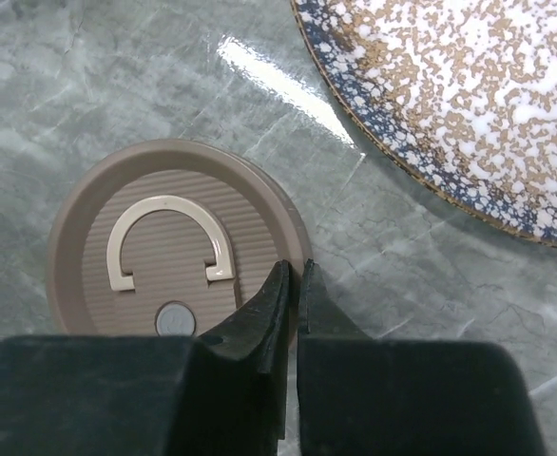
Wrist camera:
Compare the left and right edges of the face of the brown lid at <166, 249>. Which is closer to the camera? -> right
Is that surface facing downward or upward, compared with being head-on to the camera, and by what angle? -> down by 3°
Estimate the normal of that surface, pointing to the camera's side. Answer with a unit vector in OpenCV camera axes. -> x=-0.21, y=0.00, z=-0.98
